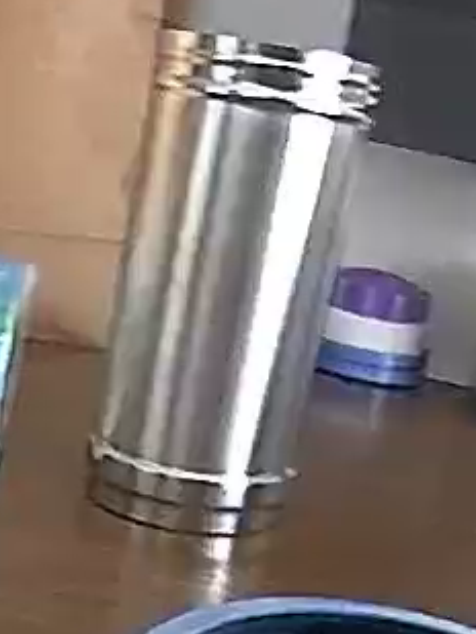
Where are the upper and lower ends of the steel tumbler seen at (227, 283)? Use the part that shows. (275, 40) and (182, 530)
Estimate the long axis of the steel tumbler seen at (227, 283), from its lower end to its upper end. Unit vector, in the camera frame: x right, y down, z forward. x=0.17, y=-0.97, z=-0.18
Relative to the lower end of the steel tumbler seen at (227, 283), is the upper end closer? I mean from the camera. yep
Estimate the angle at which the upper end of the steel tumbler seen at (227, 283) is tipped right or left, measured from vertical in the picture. right by 11 deg
